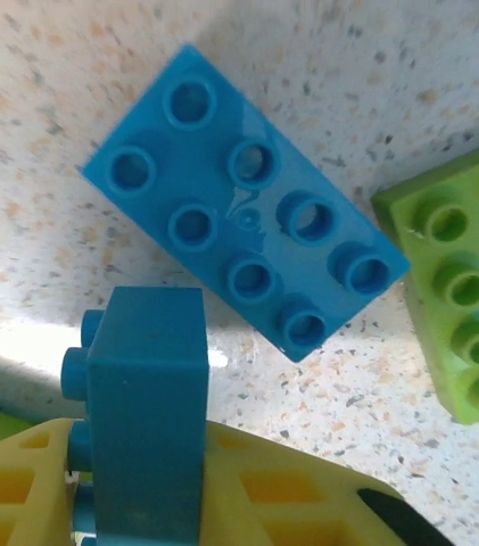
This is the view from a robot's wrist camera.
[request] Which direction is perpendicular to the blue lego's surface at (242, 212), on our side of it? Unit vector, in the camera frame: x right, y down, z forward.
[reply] (0.18, 0.31, -0.94)
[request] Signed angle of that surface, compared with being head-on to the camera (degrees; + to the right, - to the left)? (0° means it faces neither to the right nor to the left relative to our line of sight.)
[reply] 11
